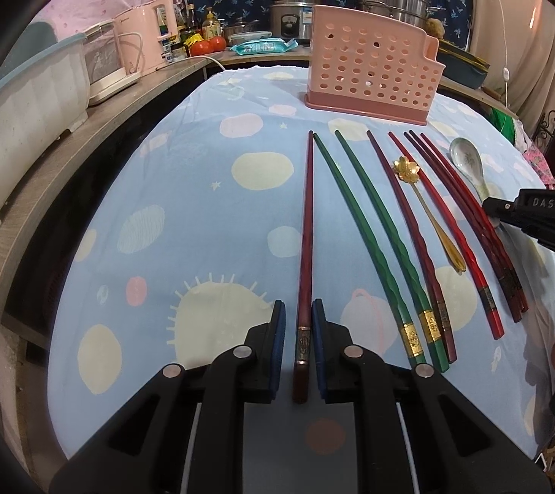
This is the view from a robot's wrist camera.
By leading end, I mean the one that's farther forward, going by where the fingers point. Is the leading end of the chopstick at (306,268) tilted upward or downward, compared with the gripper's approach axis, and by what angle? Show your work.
Ends: upper (310,130); lower (299,404)
Axis, lower to upper (right, down, forward): (0.10, -0.83, 0.55)
Fingers: (0.07, -0.27, 0.96)
Result: upward by 41°
